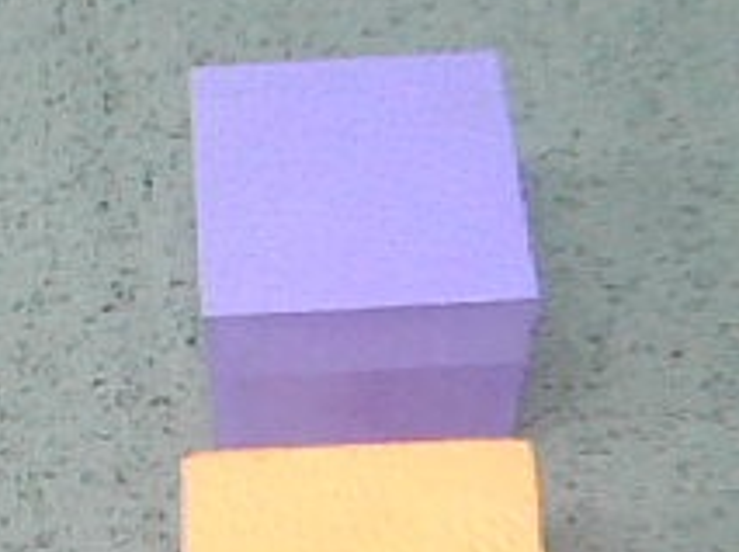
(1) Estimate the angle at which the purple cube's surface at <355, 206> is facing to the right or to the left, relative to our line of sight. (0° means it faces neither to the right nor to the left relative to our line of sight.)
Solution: 0 deg
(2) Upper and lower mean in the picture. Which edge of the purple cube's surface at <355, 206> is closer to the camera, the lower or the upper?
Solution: the lower edge
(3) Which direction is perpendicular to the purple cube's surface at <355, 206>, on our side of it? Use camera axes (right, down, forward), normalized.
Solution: [0.01, -0.60, -0.80]
